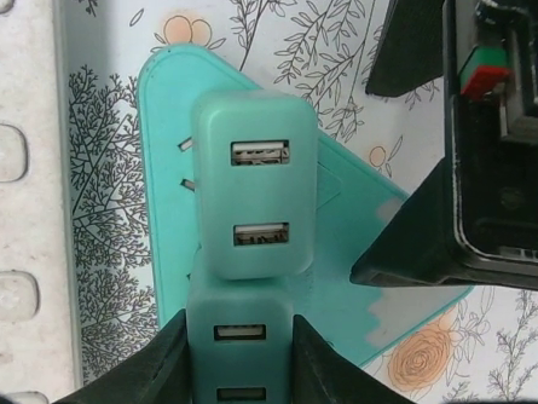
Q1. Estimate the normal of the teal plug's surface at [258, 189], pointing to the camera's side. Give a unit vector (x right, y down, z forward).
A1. x=0.16, y=0.27, z=-0.95

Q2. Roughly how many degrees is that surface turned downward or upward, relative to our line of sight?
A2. 14° down

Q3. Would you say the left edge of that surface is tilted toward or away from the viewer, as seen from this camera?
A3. Toward

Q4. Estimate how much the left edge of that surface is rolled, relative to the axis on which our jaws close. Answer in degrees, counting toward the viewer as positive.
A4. 7

